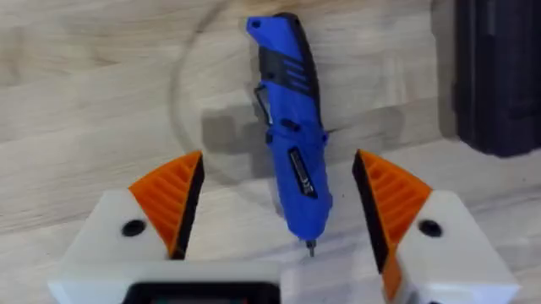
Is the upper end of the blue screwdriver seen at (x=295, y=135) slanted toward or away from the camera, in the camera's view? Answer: toward the camera
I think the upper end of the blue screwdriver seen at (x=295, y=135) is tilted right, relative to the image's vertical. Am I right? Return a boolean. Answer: false
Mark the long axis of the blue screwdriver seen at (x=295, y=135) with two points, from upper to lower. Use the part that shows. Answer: (x=274, y=12) and (x=315, y=255)
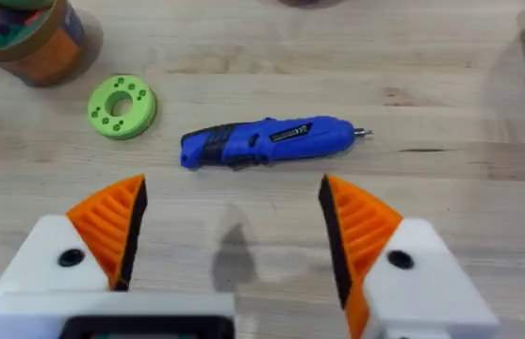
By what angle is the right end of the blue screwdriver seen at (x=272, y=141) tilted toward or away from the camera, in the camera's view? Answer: 0 degrees
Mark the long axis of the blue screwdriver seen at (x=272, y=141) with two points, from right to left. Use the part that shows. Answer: (x=371, y=132) and (x=179, y=150)
